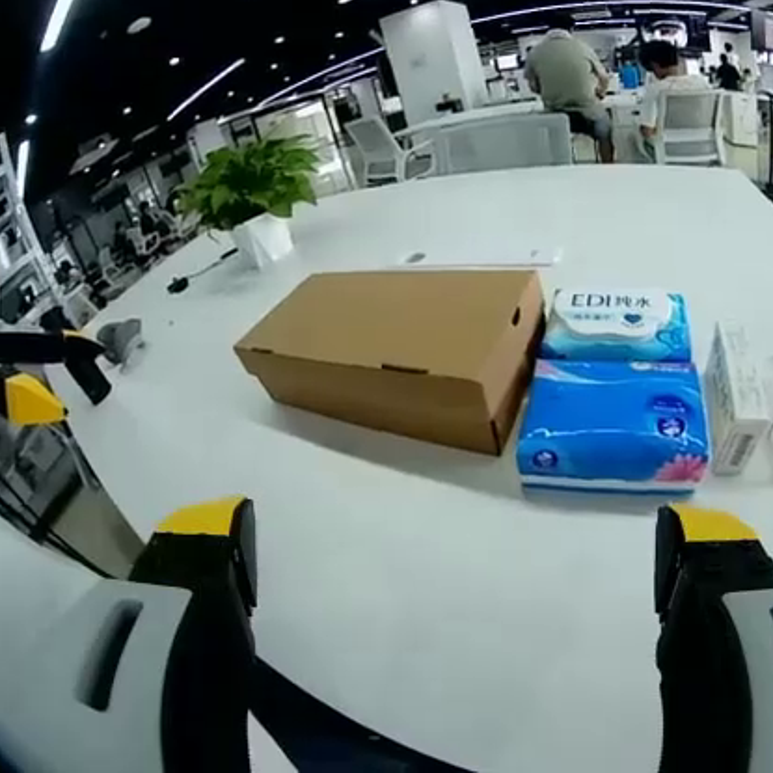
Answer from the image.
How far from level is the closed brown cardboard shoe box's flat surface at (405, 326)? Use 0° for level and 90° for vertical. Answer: 2°
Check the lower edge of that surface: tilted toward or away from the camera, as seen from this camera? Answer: Toward
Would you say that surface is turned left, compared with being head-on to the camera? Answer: Yes
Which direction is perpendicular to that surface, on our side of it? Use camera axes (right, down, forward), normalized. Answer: [-0.33, -0.69, -0.65]
